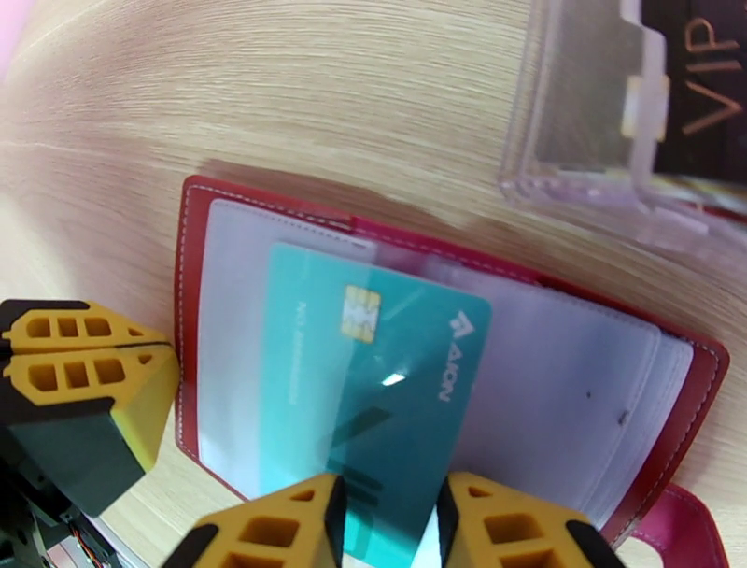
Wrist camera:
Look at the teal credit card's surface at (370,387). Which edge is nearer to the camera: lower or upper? upper
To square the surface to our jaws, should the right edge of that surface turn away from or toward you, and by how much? turn it 25 degrees away from me
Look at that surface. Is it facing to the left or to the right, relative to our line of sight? left
